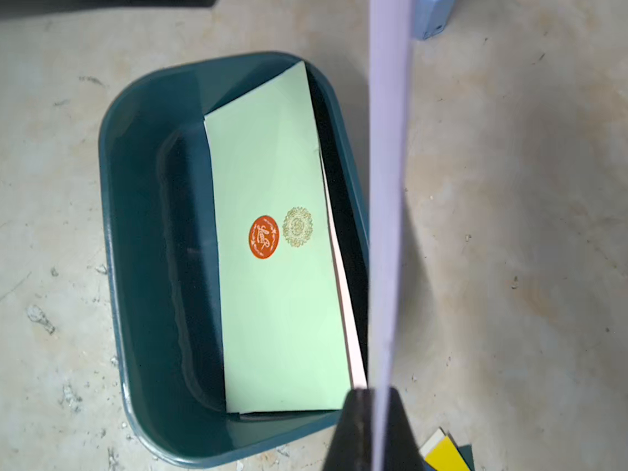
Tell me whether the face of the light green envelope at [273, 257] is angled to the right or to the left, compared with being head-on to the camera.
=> Left.
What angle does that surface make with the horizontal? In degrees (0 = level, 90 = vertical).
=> 37 degrees.
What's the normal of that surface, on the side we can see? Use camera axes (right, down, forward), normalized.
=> x=-0.59, y=0.02, z=-0.81
